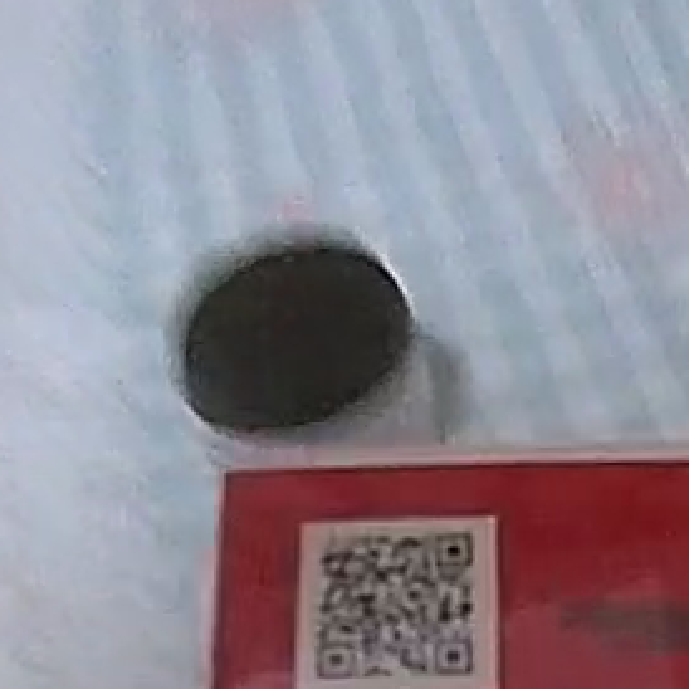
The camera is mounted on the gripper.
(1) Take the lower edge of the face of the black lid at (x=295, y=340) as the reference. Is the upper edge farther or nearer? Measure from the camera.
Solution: farther
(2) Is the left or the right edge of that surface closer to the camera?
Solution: right
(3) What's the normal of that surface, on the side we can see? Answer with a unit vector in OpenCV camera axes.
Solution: (-0.14, -0.56, -0.82)
